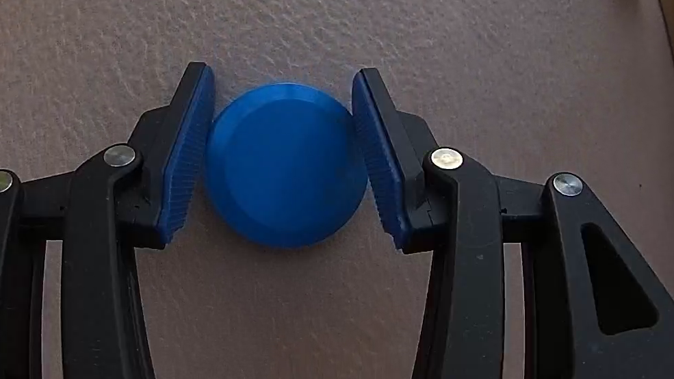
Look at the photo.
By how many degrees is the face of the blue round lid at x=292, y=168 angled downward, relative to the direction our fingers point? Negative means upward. -39
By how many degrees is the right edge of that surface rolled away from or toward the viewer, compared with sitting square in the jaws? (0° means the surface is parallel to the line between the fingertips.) away by 7 degrees
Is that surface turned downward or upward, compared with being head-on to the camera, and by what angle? down by 4 degrees
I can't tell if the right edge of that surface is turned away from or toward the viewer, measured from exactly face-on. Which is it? away
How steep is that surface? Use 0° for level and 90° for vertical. 7 degrees
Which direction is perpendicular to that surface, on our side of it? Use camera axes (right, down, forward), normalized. x=0.26, y=0.11, z=-0.96
